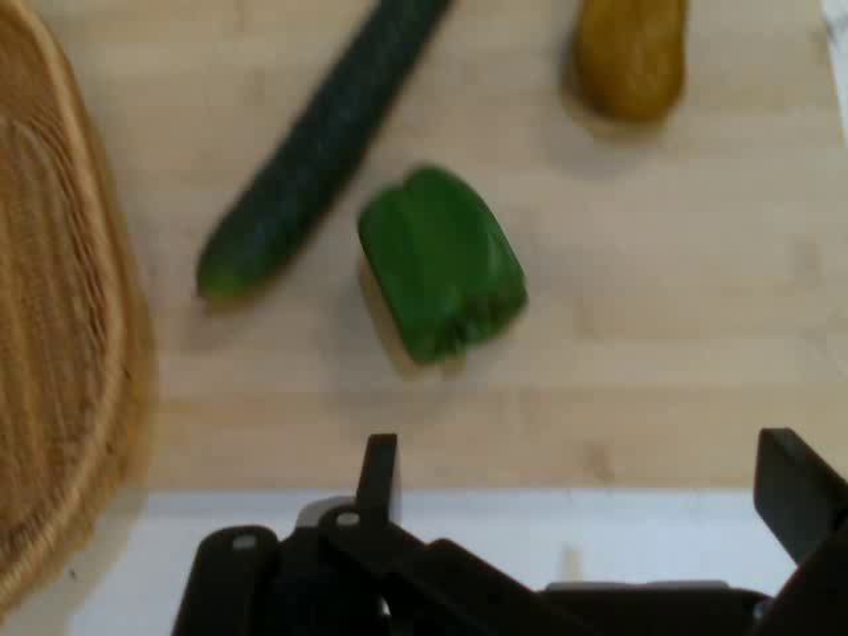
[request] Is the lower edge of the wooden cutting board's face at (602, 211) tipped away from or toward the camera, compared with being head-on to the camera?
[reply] Toward the camera.
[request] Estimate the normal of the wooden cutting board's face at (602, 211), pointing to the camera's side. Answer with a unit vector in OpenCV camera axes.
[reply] (-0.13, -0.28, -0.95)
